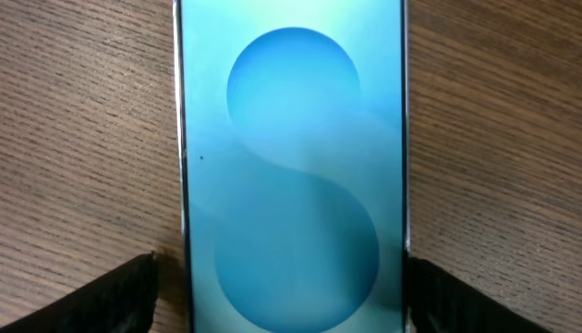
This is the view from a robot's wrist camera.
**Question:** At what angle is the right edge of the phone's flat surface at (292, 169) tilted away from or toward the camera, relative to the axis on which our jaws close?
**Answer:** Away by 2°

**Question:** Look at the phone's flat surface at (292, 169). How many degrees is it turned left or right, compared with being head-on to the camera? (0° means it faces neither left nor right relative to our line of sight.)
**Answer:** Right by 3°

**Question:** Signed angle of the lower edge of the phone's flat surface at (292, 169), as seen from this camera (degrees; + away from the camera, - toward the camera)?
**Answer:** 2

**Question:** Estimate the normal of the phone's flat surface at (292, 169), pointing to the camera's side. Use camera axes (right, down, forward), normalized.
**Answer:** (0.04, 0.02, -1.00)

